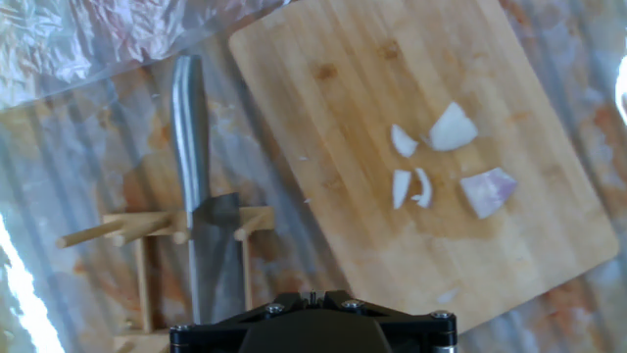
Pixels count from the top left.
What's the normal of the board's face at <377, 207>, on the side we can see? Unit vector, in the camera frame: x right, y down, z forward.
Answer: x=-0.03, y=0.01, z=-1.00
